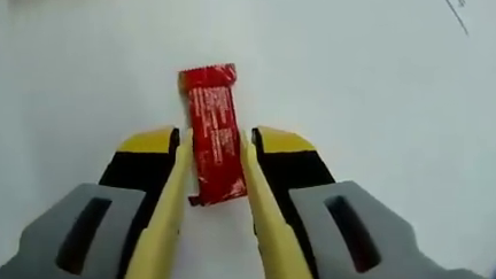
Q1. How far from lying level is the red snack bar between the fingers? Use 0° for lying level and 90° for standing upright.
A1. 3°

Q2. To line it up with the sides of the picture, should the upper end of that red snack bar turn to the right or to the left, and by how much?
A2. turn it to the right by 8°

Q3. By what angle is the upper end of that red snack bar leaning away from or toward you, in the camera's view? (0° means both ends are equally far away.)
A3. away from me by 7°

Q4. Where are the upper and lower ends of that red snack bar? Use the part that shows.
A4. (x=207, y=66) and (x=225, y=202)

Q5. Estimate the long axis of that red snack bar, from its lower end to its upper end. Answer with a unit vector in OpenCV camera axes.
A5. x=-0.17, y=-0.98, z=0.08

